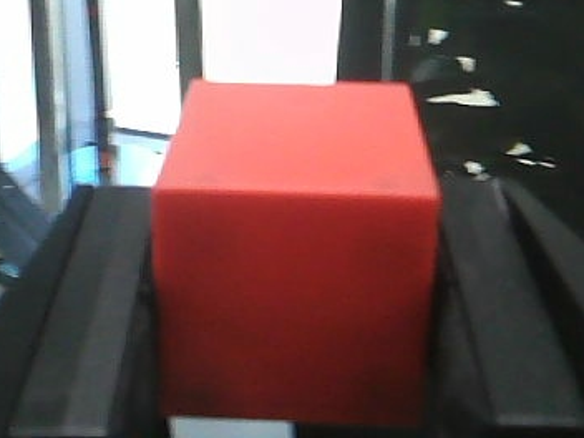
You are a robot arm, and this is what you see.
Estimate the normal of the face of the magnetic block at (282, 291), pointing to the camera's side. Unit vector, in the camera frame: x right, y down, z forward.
x=-0.02, y=0.55, z=-0.84
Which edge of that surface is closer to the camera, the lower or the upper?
the upper edge
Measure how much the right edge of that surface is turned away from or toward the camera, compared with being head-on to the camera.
2 degrees toward the camera
